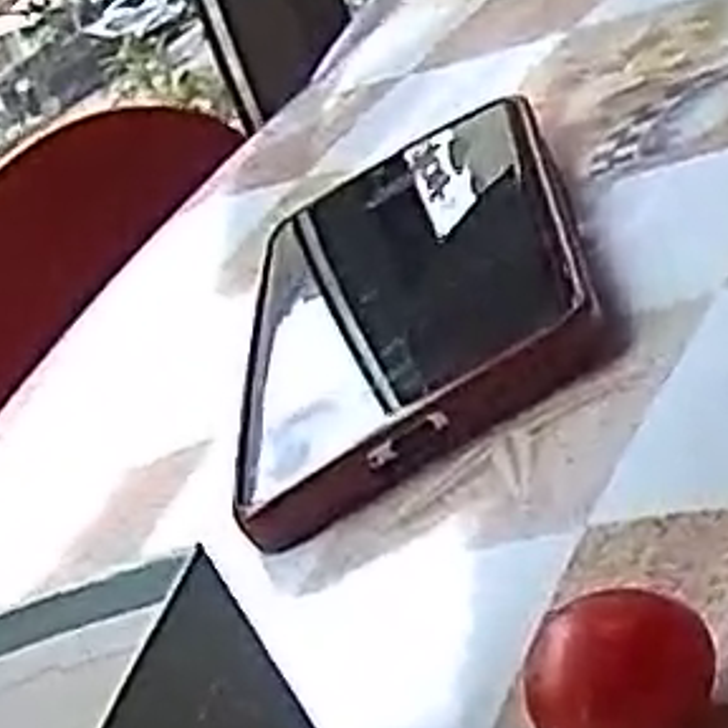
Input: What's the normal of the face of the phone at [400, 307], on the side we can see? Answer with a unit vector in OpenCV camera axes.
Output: (-0.48, -0.80, -0.36)
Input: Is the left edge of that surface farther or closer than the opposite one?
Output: Farther.
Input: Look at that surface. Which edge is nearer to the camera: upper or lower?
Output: Lower.
